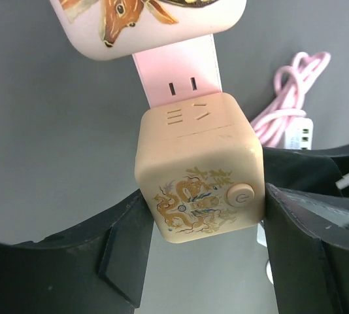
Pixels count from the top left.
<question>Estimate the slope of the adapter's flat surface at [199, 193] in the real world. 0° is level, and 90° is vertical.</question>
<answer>32 degrees.</answer>
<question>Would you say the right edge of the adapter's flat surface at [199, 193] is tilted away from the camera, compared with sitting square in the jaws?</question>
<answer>Yes.</answer>
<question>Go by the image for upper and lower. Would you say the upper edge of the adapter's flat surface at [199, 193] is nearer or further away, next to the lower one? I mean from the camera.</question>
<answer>Nearer.</answer>
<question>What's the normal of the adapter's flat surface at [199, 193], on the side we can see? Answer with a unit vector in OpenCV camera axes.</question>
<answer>(0.04, 0.48, -0.88)</answer>
